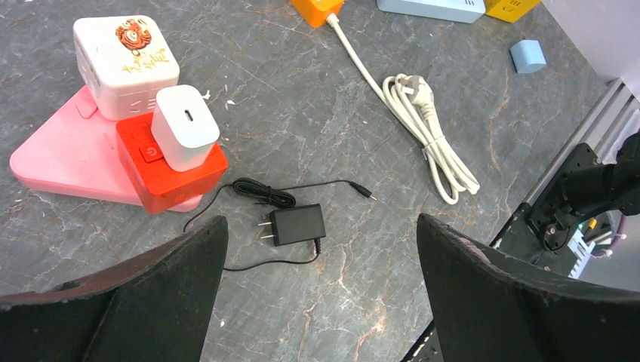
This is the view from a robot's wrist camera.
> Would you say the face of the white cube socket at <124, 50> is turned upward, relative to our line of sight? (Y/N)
Y
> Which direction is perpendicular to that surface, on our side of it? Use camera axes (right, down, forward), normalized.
[0.49, -0.29, -0.82]
